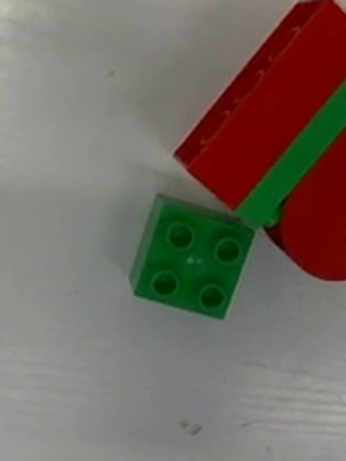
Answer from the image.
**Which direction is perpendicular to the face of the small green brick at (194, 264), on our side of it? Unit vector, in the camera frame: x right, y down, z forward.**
x=0.14, y=0.20, z=-0.97

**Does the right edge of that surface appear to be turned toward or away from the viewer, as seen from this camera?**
away

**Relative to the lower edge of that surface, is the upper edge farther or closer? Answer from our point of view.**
closer

